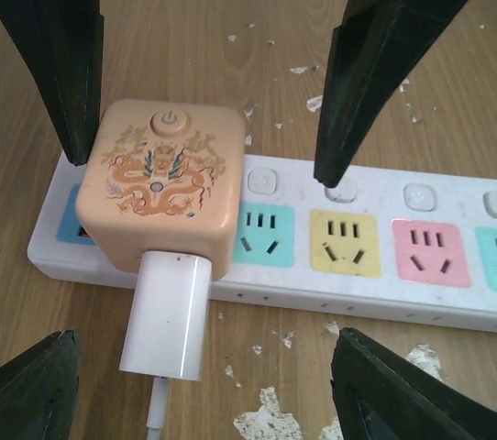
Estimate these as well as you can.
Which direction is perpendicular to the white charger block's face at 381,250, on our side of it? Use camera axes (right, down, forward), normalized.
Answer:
[0.11, -0.45, -0.89]
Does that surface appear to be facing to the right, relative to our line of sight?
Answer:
yes
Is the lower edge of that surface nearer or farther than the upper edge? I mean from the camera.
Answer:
nearer
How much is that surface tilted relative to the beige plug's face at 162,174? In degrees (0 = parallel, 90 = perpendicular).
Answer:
2°
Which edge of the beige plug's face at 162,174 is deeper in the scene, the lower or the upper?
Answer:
upper
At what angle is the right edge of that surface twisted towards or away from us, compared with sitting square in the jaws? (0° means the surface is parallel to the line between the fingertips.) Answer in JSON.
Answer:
{"direction": "towards", "degrees": 1}
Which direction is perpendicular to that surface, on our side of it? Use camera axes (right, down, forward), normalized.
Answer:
[0.09, -0.42, -0.90]
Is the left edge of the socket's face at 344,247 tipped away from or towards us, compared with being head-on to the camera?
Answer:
towards
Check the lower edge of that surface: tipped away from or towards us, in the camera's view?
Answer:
towards
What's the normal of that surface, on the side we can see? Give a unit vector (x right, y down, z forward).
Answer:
[0.11, -0.45, -0.88]
